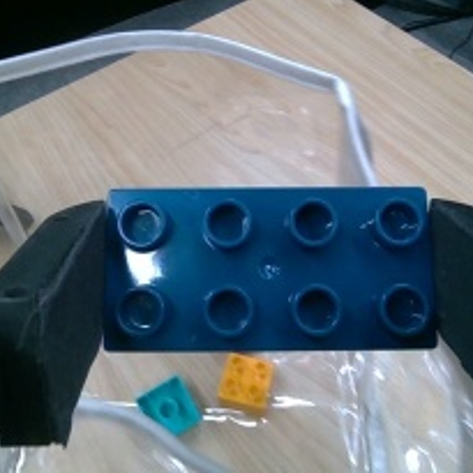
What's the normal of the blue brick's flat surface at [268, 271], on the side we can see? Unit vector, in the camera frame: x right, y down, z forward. [-0.01, -0.11, -0.99]
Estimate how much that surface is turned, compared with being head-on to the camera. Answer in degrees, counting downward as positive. -2
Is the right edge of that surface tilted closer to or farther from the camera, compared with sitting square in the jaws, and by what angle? 2 degrees closer to the camera
